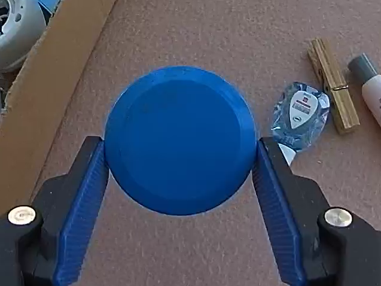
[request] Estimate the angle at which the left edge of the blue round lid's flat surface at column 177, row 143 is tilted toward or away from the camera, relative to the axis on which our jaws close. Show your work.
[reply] Normal (right, down, forward): x=0.02, y=0.08, z=-1.00
Line between the fingertips: x=1.00, y=0.00, z=0.03
Result: 1° away
